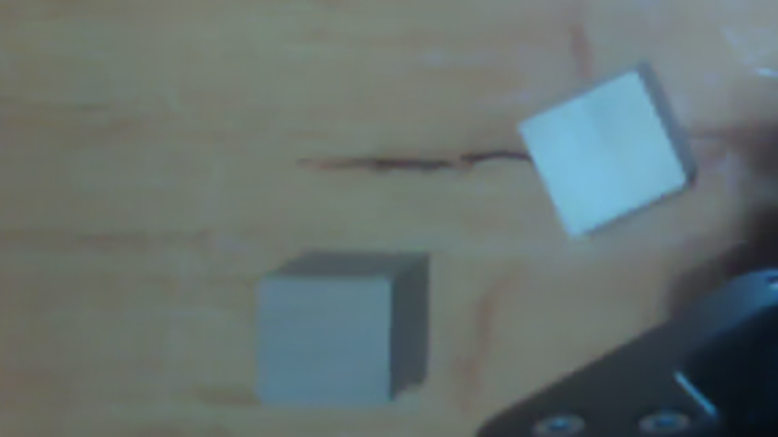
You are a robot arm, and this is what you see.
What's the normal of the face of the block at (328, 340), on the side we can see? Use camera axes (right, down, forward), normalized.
[-0.29, 0.18, -0.94]
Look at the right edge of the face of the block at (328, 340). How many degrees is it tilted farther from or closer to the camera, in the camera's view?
19° closer to the camera.
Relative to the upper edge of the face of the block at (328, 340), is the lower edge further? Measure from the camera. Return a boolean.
True
